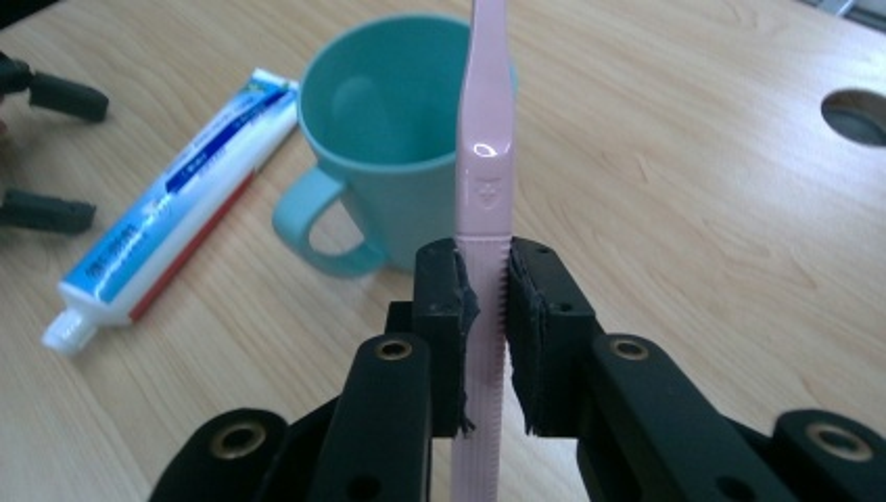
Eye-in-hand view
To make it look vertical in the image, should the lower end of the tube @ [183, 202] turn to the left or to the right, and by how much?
turn it right by 40 degrees

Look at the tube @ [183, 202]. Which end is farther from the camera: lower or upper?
upper

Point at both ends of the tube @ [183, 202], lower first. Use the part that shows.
[59, 351] and [288, 76]

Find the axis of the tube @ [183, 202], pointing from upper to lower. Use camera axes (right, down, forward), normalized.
[-0.35, 0.80, -0.48]

